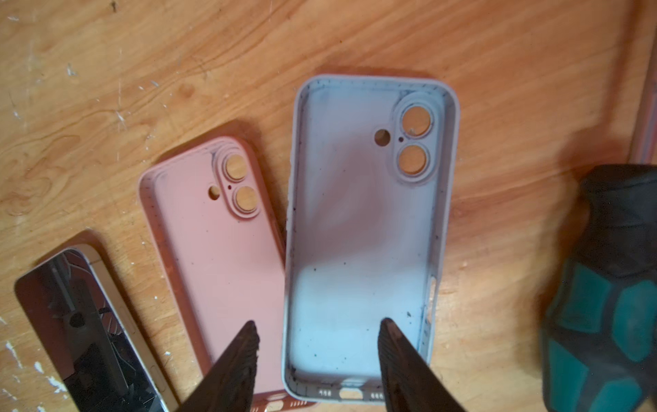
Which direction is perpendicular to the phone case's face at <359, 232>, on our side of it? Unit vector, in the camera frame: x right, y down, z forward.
x=-0.04, y=0.13, z=-0.99
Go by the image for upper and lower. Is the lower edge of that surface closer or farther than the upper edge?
farther
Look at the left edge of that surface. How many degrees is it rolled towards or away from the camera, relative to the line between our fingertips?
5° away
